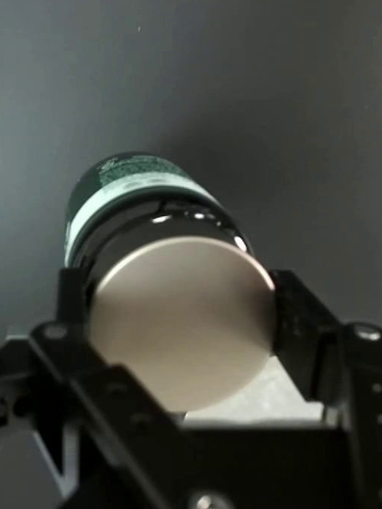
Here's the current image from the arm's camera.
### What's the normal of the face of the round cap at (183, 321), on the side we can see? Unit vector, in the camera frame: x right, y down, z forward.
[0.26, 0.29, -0.92]

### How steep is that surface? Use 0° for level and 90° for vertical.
8°

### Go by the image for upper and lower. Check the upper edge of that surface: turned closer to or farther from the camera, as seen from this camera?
closer

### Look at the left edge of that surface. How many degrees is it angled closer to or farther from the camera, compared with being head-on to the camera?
closer by 15°

